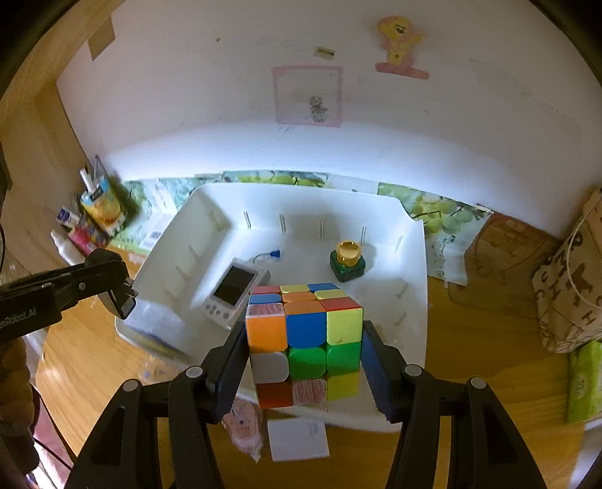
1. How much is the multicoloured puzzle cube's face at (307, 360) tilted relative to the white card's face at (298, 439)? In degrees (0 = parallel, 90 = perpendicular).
42°
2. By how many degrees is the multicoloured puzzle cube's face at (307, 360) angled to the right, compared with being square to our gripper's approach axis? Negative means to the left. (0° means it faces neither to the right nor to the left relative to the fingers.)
8
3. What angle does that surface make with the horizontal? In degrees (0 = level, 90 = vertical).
42°
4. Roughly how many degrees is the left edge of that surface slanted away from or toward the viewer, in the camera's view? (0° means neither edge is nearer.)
10° toward
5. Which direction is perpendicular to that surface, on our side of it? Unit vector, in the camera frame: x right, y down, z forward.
[0.12, 0.01, -0.99]
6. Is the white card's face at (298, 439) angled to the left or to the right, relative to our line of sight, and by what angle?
7° left
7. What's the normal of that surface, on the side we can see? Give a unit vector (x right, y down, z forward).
[-0.11, -0.63, -0.77]
